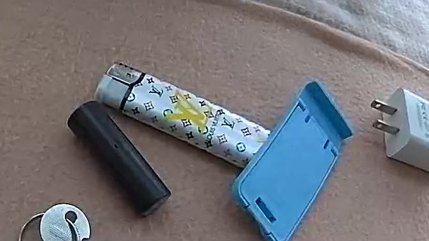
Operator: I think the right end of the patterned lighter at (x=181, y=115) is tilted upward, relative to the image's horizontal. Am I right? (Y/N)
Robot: N
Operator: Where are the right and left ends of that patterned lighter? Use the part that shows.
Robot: (x=261, y=154) and (x=100, y=78)
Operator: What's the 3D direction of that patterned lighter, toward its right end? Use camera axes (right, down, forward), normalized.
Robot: (0.91, 0.42, 0.05)
